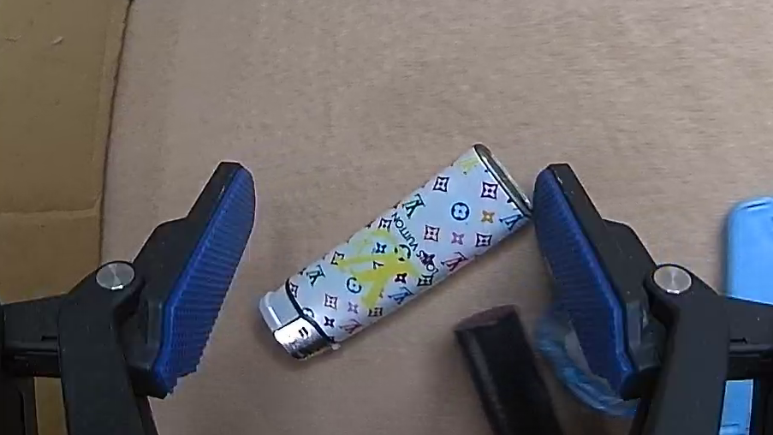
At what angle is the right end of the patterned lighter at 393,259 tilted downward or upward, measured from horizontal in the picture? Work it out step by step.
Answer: Ends: right 510,177; left 272,333
Result: Up by 33°
